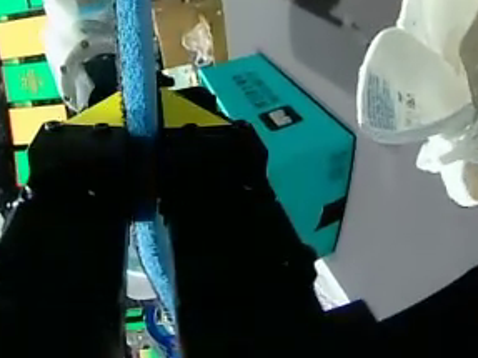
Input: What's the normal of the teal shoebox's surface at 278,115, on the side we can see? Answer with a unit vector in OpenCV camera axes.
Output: x=-0.07, y=-0.71, z=-0.70
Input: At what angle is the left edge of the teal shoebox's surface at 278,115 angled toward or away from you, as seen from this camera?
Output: 5 degrees away
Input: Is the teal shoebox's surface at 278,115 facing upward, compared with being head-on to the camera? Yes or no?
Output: yes
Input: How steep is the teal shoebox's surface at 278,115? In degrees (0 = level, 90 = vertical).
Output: 90 degrees
